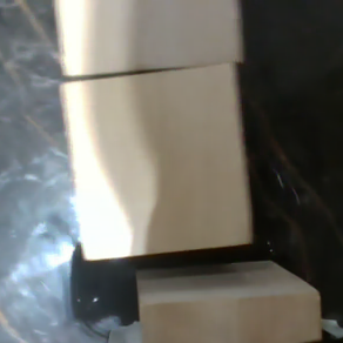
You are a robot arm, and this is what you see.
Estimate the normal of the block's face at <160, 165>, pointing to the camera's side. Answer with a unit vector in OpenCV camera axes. x=0.08, y=0.02, z=-1.00
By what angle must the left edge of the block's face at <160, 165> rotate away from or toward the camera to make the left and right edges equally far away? Turn it away from the camera by 4 deg
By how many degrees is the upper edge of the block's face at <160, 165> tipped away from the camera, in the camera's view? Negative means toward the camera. 0
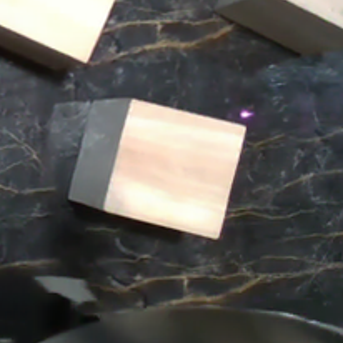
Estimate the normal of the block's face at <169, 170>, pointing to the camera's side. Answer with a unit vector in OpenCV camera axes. x=0.42, y=0.06, z=-0.90
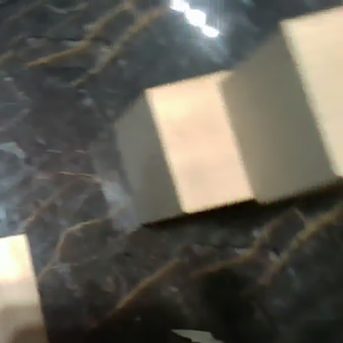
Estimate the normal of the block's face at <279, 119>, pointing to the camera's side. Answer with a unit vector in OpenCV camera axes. x=-0.90, y=0.23, z=-0.37
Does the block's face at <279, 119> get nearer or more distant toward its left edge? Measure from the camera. More distant
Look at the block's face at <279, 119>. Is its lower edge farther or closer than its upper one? Farther
